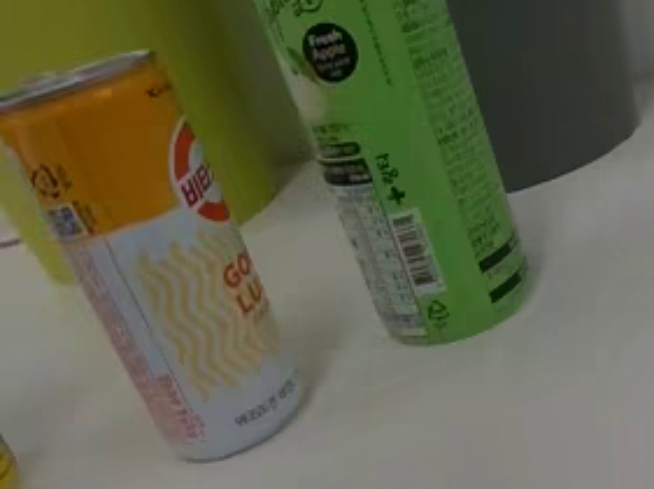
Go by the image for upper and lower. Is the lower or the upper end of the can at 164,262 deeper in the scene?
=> Lower.
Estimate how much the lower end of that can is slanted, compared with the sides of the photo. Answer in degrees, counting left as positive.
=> -26
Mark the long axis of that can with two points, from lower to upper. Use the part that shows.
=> 254,443 and 67,67
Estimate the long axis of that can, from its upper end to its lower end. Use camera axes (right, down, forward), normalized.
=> [0.36, 0.89, 0.30]
